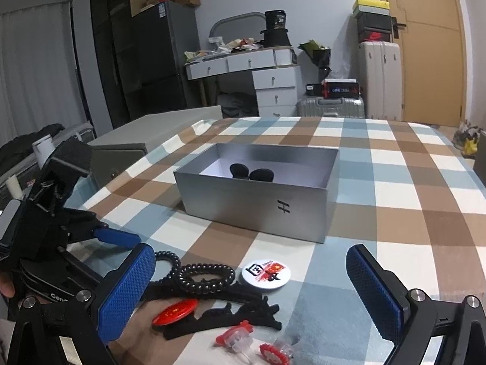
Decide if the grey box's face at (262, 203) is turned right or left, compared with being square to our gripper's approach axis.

Left.

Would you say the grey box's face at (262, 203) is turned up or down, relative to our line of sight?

Down.

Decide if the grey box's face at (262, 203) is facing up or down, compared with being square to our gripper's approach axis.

Down.

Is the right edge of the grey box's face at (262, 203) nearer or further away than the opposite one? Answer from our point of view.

Nearer.

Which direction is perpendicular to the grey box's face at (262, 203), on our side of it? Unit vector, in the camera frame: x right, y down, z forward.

(-0.47, 0.48, -0.74)

